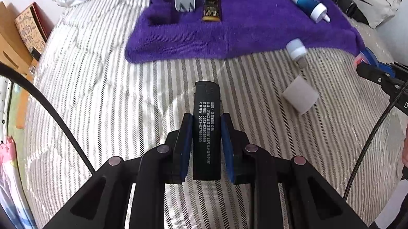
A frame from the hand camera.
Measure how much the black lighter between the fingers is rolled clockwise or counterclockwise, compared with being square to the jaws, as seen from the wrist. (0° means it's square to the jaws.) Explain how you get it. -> Ends: upper 206,80; lower 206,180
Axis, lower to upper (right, down, forward): [0.00, -0.96, 0.26]
Fingers: [0.00, -0.48, 0.88]
Result: 0°
